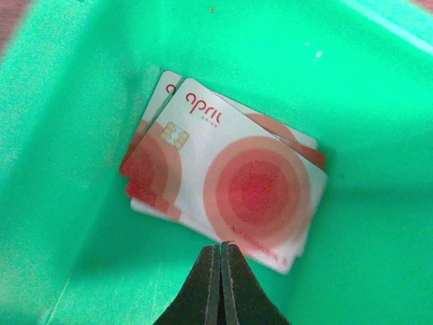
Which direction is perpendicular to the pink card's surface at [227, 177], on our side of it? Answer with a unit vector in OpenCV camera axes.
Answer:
[0.19, -0.07, -0.98]
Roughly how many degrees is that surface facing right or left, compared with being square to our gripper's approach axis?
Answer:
right by 13°
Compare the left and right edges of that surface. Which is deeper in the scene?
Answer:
right
